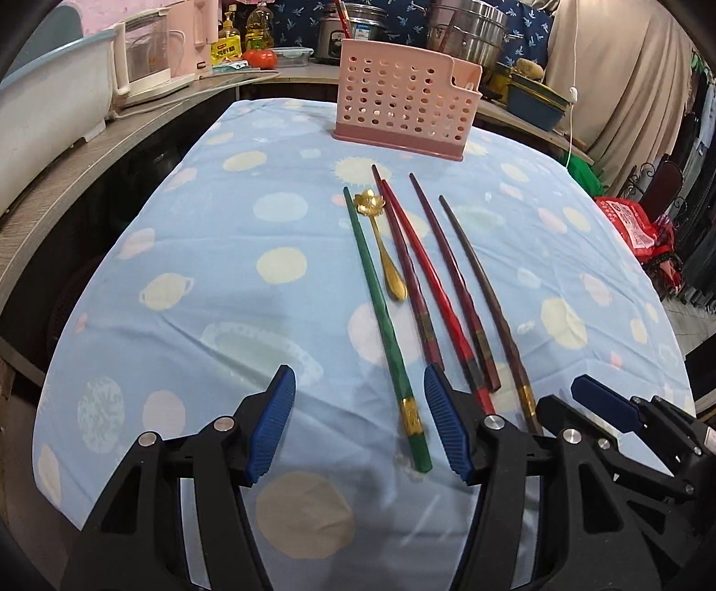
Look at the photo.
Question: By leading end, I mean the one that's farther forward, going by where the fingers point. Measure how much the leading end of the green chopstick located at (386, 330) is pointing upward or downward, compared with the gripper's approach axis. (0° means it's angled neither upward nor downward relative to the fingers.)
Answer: 38 deg up

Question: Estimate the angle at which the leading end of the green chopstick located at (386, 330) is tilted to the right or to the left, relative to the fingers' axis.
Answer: 13 deg left

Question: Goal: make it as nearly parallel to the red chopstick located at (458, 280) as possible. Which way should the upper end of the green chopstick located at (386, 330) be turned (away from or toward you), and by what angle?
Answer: turn it 1 deg away from me

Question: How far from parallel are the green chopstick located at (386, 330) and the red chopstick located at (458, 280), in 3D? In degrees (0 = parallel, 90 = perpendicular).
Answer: 6 deg

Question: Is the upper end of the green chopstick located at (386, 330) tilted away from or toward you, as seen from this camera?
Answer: away

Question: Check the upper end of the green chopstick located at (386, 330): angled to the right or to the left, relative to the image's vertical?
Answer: left

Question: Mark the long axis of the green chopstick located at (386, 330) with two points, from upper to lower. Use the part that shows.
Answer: (344, 187) and (424, 472)

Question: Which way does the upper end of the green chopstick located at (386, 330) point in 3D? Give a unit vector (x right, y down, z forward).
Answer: (-0.19, -0.79, 0.59)

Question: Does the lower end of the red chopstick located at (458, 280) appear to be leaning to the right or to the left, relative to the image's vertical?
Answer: right

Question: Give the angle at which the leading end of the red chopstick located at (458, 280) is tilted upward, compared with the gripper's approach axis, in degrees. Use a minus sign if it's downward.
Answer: 37

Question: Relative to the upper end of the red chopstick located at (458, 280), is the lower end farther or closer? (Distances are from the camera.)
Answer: closer

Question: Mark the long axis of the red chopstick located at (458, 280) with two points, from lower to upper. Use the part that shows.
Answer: (495, 391) and (410, 173)

